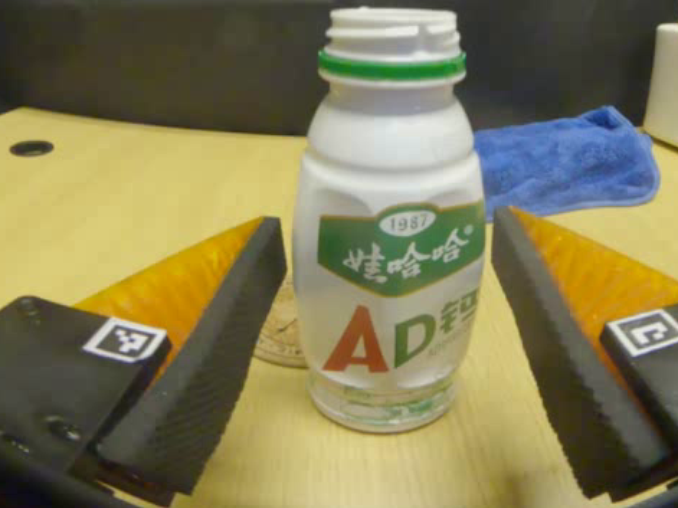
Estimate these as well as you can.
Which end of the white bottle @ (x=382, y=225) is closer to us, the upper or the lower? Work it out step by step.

Ends: upper (x=394, y=8); lower (x=367, y=430)
Axis, lower to upper (right, down, forward): x=0.03, y=-0.86, z=-0.51
Result: Upper.

